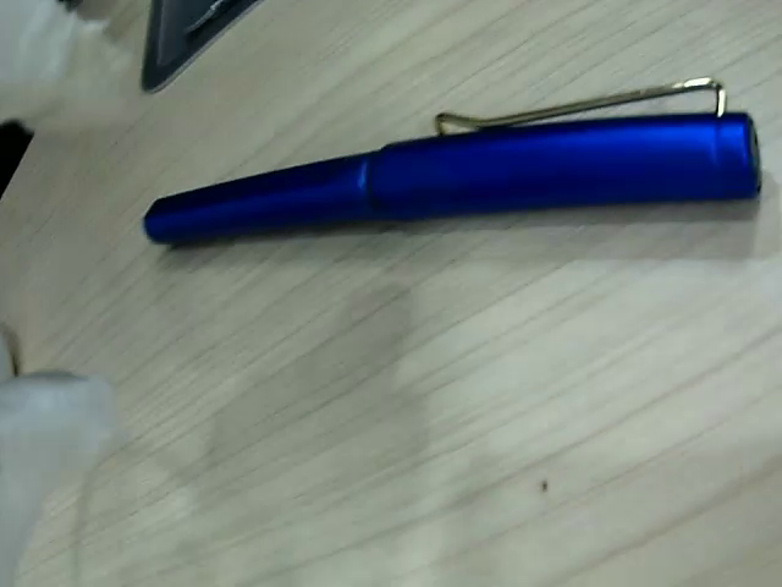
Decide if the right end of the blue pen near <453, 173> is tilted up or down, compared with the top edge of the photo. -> up
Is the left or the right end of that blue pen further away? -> left
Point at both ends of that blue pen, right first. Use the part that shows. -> <757, 138> and <145, 231>
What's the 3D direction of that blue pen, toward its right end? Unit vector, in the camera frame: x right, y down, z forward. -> x=0.82, y=-0.05, z=-0.57
